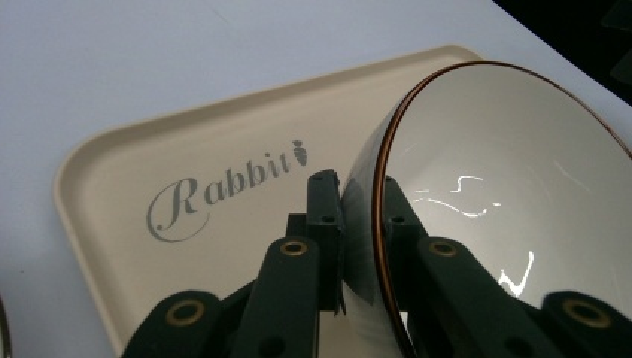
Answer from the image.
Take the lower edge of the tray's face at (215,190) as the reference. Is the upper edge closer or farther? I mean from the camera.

farther

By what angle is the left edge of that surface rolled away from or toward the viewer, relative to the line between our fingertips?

toward the viewer by 18°

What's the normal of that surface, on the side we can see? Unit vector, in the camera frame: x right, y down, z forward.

[0.30, -0.53, -0.79]

